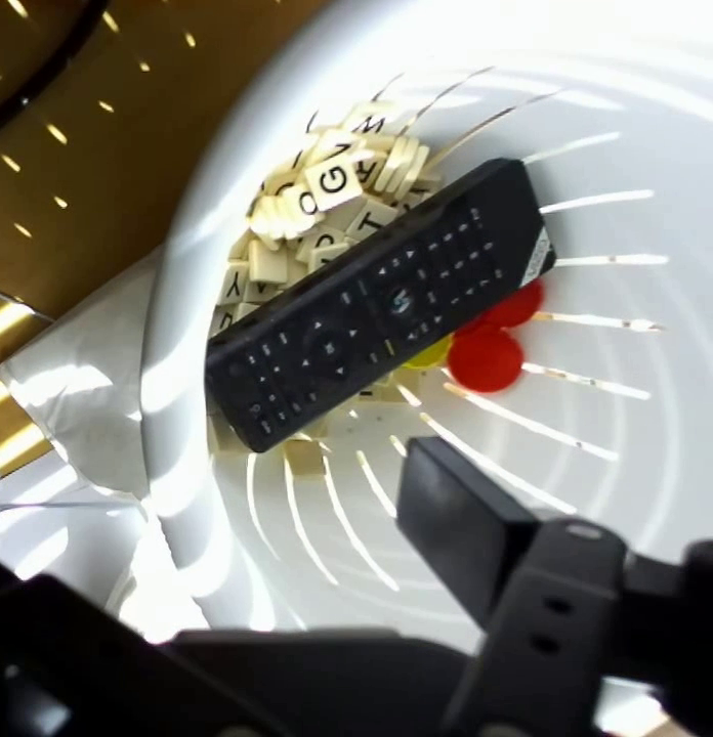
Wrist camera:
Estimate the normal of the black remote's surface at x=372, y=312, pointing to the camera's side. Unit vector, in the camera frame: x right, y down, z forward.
[0.51, 0.25, -0.82]
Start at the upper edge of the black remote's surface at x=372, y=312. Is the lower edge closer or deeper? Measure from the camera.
deeper
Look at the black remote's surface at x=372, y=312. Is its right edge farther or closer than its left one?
farther
